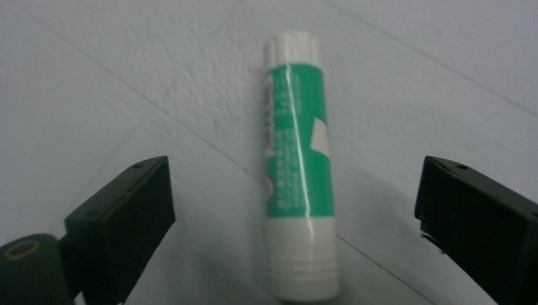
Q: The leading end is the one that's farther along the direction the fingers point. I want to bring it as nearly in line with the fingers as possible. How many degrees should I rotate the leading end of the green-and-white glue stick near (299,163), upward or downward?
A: turn it down by 63°
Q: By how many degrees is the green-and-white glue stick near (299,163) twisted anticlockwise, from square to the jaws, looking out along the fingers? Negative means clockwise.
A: 2
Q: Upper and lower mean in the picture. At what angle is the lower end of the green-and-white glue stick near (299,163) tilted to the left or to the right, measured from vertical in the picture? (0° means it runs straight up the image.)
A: right by 2°
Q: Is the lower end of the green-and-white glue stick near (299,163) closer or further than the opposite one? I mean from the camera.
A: closer
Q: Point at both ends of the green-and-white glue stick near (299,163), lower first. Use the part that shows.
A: (305,300) and (293,31)
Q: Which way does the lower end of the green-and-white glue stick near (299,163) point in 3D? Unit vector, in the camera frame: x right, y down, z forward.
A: [0.03, 0.99, -0.16]
